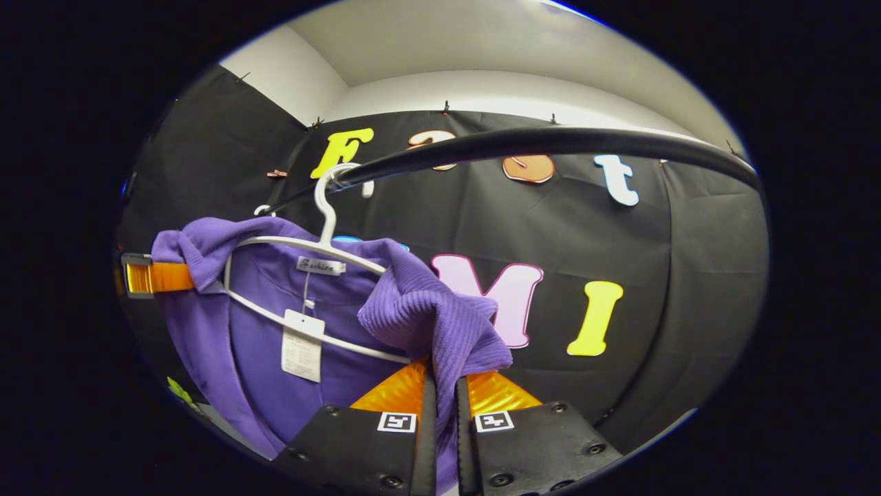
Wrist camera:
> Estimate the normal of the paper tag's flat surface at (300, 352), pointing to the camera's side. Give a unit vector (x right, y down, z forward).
[0.14, -0.14, -0.98]
